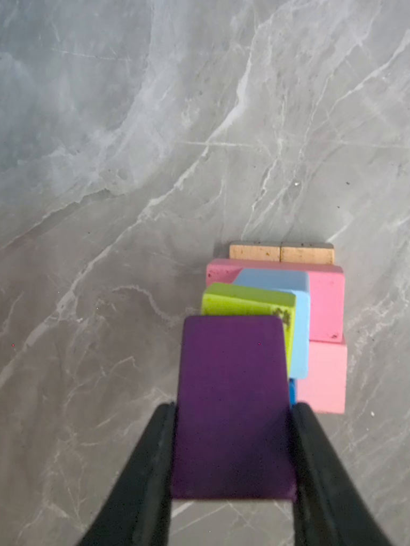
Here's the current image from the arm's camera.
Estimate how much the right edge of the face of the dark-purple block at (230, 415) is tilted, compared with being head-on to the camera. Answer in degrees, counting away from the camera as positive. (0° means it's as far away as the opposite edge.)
-4
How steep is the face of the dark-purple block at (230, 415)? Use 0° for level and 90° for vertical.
40°
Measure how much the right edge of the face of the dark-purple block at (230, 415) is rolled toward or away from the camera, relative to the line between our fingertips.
4° toward the camera
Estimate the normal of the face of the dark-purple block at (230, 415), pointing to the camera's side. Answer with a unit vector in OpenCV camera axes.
(-0.12, -0.45, -0.88)
